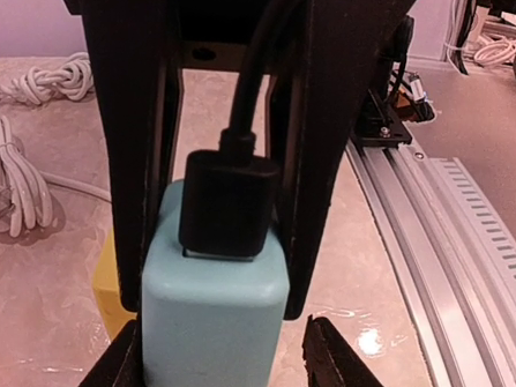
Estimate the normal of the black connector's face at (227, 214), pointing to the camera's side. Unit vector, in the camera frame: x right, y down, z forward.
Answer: [0.08, 0.40, -0.91]
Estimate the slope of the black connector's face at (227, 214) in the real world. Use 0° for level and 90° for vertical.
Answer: 74 degrees
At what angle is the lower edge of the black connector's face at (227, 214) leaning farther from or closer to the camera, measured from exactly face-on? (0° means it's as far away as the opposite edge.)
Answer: 27 degrees farther from the camera
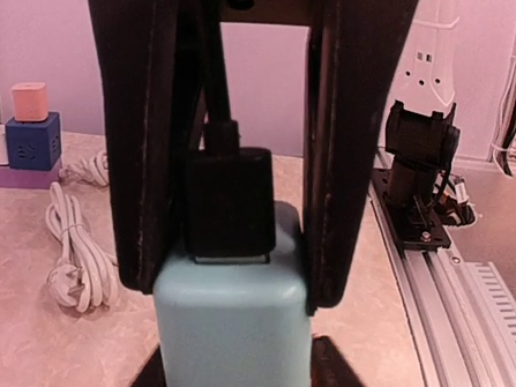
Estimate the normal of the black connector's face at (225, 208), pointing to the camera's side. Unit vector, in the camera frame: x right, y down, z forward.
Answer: [0.10, 0.15, -0.98]
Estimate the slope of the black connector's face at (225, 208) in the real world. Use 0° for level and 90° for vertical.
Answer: 69 degrees
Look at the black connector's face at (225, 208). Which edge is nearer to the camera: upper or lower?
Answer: the upper edge
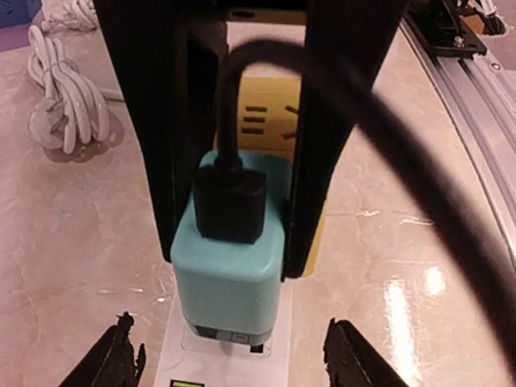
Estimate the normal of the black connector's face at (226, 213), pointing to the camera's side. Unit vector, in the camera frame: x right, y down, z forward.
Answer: [-0.17, 0.68, -0.71]
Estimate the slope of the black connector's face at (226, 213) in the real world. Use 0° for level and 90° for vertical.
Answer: 86 degrees
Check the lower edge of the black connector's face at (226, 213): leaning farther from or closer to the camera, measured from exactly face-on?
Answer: farther from the camera
